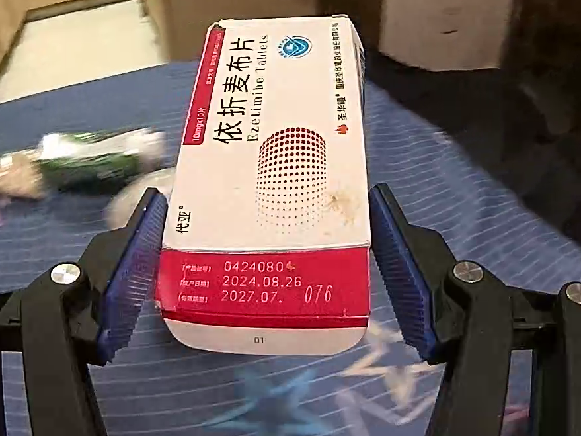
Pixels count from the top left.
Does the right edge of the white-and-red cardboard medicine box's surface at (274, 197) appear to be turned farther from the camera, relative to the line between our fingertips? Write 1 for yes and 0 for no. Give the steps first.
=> Normal (right, down, forward): [-0.09, -0.41, -0.91]
Line between the fingertips: [1.00, -0.01, 0.08]
Result: 0
